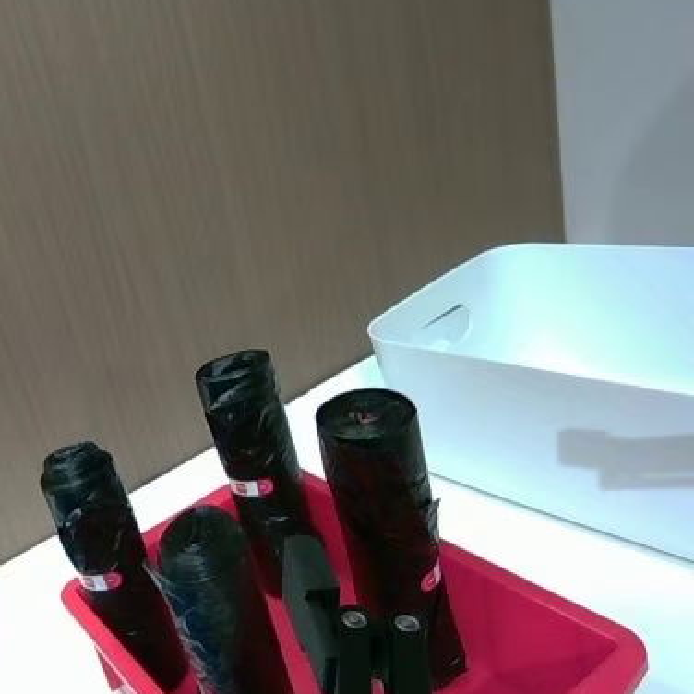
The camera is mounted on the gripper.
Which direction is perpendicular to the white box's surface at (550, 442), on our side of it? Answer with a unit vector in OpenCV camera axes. x=-0.65, y=0.48, z=-0.59
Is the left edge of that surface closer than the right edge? No
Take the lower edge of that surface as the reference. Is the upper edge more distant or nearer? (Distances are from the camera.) Nearer
